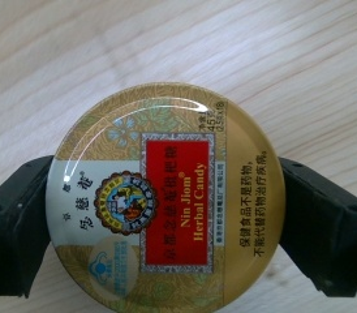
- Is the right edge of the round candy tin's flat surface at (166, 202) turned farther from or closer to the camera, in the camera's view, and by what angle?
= 5° farther from the camera
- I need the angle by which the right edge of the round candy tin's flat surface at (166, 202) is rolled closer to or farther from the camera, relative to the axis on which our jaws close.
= 2° closer to the camera
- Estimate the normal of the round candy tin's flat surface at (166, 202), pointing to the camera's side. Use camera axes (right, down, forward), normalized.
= (0.13, 0.03, -0.99)
